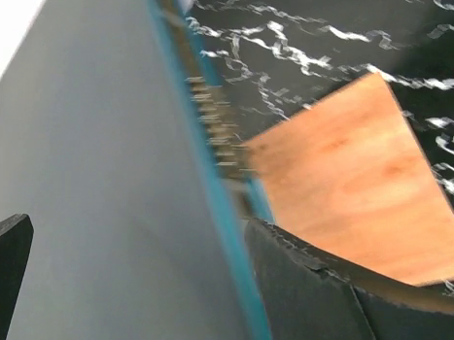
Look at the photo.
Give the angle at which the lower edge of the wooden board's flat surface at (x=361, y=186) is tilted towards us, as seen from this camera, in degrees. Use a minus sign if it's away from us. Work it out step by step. Normal (right, down, forward): x=-0.56, y=-0.13, z=-0.82
Result: 6
